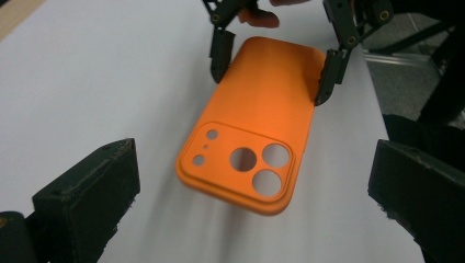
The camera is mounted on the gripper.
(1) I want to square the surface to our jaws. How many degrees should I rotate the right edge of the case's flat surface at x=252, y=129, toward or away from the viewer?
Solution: 0°
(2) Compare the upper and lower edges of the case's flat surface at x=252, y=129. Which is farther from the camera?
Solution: Upper
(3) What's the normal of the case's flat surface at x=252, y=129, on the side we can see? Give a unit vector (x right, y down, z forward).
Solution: [0.00, -0.56, -0.83]
